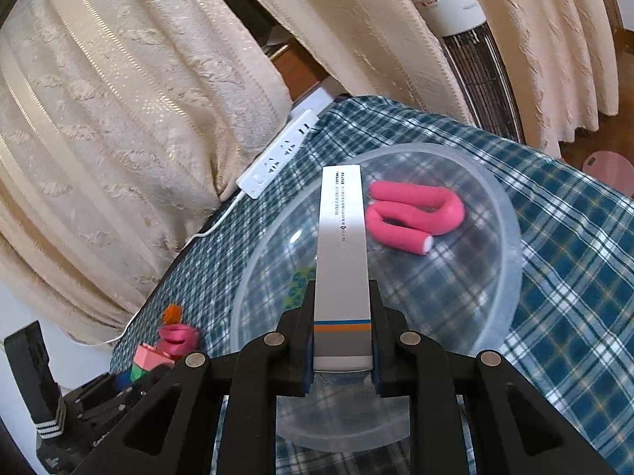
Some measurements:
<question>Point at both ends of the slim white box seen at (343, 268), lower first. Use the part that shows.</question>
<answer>(344, 372) and (343, 164)</answer>
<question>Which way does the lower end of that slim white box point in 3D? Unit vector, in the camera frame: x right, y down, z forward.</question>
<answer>[-0.06, 0.79, -0.61]</answer>
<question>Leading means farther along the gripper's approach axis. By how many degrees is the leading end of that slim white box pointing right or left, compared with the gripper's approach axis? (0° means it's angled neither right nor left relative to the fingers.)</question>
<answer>Left by 1°.</answer>
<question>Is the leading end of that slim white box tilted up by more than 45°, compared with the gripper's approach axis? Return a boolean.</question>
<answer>False</answer>
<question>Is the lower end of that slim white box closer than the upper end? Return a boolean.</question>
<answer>True</answer>
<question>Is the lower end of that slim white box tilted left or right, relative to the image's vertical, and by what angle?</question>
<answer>0°.</answer>
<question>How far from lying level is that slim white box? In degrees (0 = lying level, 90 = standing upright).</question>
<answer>3°.</answer>
